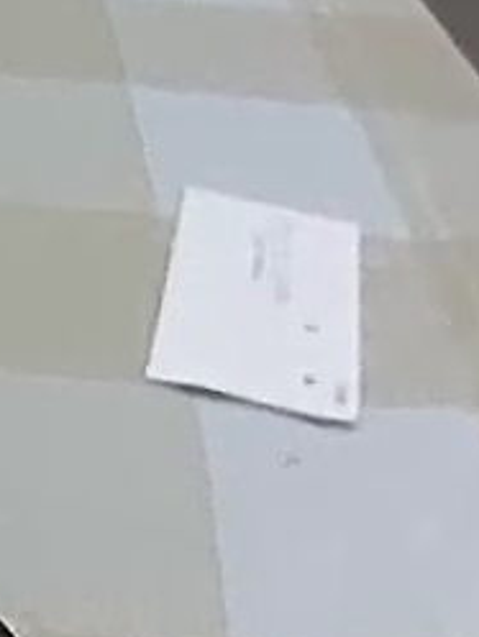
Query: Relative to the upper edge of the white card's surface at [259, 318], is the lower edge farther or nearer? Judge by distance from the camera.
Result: Nearer.
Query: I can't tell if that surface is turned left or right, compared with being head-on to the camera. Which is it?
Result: Right.
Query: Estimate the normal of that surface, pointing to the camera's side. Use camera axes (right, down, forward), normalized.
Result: x=0.24, y=-0.84, z=-0.49
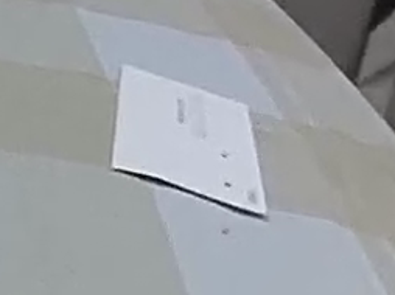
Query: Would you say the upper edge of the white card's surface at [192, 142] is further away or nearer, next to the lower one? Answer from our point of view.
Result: Further away.
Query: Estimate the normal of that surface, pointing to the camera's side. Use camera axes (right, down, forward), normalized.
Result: x=0.27, y=-0.88, z=-0.39
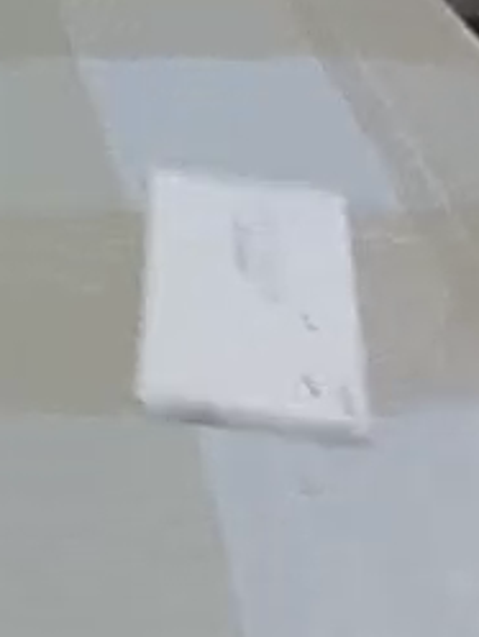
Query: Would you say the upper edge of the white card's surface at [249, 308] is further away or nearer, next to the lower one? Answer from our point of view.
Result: Further away.
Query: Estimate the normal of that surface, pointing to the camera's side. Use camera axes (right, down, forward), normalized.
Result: x=0.14, y=-0.82, z=-0.56
